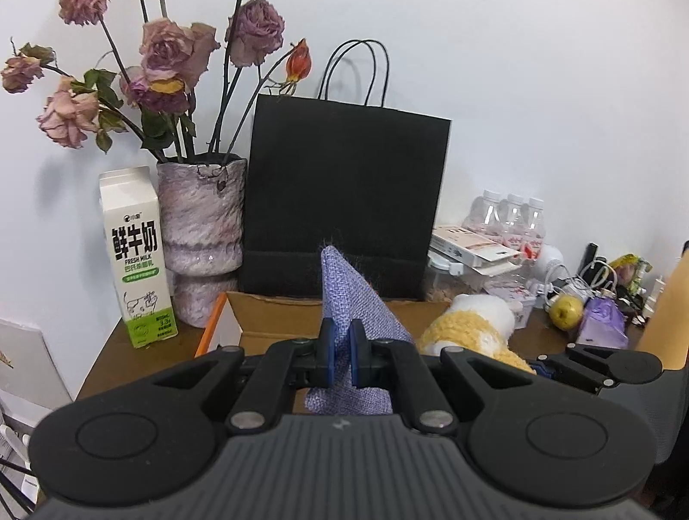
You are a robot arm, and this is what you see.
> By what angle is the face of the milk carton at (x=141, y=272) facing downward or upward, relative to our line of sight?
23 degrees downward.
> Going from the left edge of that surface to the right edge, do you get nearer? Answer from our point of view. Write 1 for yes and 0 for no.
0
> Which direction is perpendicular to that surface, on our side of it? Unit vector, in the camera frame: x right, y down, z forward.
x=0.72, y=0.34, z=-0.61
